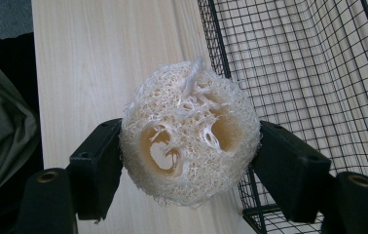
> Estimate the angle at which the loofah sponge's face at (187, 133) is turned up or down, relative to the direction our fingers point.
Up by 20 deg
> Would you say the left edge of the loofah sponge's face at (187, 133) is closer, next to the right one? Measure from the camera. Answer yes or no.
Yes
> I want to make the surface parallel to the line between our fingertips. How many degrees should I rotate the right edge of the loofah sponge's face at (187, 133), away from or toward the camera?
Turn it toward the camera by 3 deg
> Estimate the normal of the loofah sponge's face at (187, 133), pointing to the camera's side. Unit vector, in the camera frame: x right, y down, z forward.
[0.14, -0.04, -0.99]
